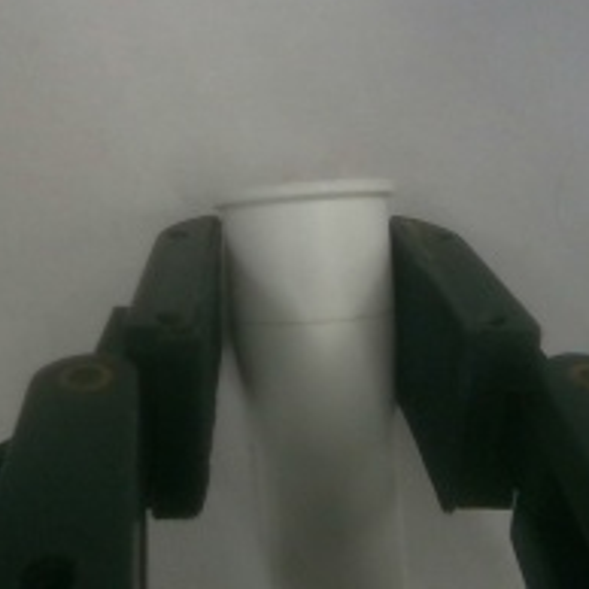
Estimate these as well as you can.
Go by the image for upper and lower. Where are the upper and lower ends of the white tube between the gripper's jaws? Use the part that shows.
(303, 185) and (328, 588)
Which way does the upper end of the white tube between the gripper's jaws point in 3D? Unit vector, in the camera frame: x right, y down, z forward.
[-0.06, -0.98, -0.16]
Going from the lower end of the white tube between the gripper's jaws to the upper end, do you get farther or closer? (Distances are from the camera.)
Closer
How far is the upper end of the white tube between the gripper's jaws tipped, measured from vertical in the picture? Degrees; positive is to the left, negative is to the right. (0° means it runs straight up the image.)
4
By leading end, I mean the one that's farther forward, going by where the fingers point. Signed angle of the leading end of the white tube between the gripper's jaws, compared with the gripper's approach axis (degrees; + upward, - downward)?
75
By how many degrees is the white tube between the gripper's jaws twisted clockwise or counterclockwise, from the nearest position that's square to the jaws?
4 degrees counterclockwise
